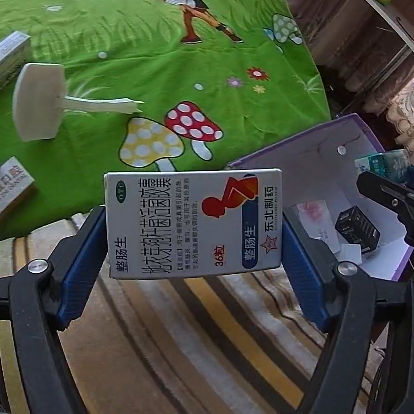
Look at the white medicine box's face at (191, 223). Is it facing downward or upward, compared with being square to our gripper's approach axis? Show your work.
Normal (right, down, forward): [0.20, 0.04, -0.98]
Fingers: [-0.06, -0.50, 0.87]
Result: Upward.

